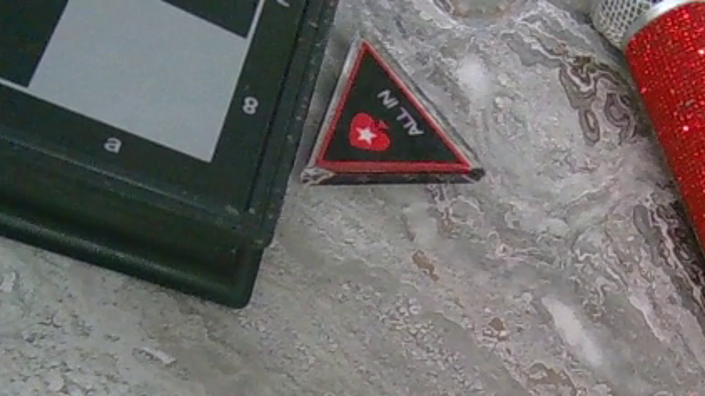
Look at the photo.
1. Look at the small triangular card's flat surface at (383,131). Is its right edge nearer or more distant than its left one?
More distant.
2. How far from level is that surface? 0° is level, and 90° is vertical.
0°.
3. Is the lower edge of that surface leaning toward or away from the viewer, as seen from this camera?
Toward.
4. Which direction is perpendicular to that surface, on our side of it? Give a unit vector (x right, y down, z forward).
[0.30, -0.50, -0.81]
